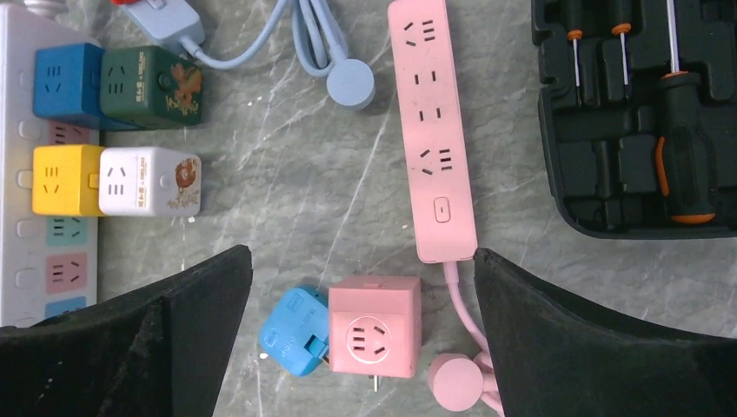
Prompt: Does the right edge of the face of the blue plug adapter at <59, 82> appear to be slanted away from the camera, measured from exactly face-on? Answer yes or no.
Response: No.

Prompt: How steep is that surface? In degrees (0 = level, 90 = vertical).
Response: 5 degrees.

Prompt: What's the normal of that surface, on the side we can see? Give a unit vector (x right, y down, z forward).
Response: [-0.31, -0.04, -0.95]

